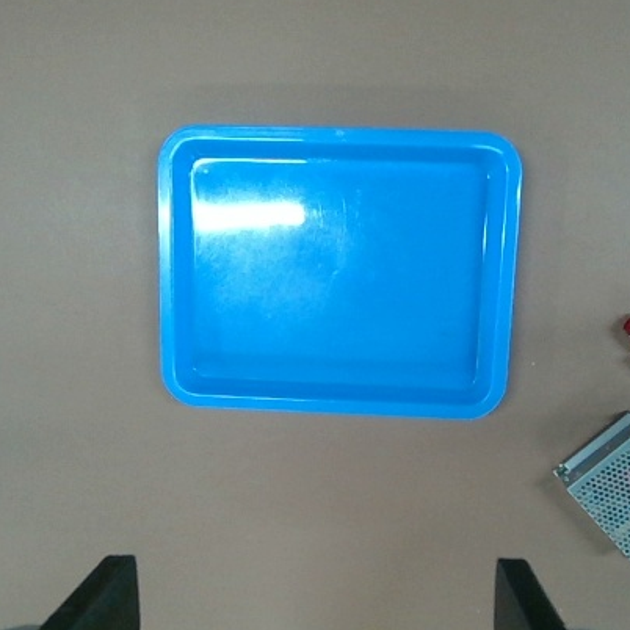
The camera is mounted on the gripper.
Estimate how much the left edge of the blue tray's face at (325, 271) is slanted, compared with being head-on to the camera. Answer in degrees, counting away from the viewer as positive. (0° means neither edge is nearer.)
5
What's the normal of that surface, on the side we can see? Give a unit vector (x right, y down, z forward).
(-0.10, 0.09, -0.99)
